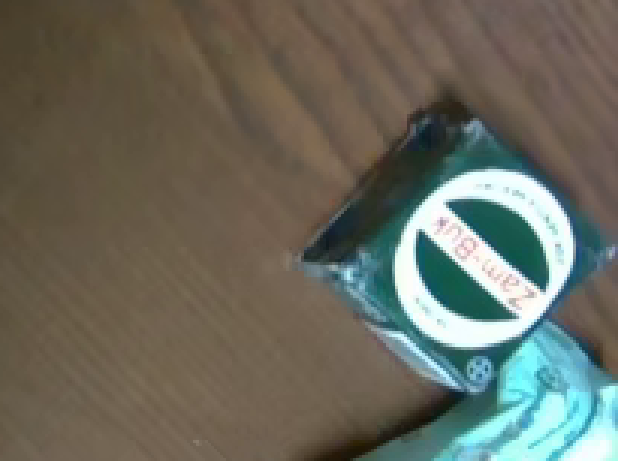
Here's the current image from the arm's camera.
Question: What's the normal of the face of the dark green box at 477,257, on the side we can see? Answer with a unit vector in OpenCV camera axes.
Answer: (0.56, 0.16, -0.81)

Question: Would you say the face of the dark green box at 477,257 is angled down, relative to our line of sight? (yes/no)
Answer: yes

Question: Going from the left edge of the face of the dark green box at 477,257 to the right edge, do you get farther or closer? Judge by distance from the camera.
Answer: farther

